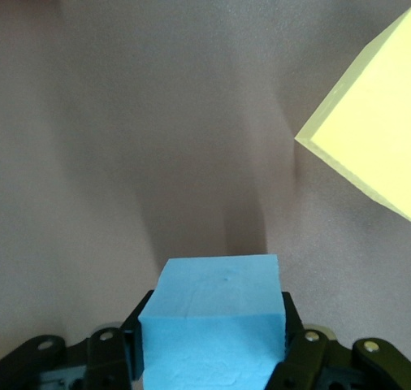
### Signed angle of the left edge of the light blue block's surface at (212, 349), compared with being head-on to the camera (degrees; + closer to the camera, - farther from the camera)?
-8

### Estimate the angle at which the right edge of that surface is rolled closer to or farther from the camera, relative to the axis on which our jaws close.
3° closer

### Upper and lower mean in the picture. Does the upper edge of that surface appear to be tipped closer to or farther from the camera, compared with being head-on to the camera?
Closer

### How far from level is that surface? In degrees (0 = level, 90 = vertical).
6°

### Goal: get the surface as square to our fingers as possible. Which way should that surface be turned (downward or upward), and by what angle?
Turn it 1° up

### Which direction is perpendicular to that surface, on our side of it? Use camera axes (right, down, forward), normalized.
[-0.15, 0.09, -0.98]

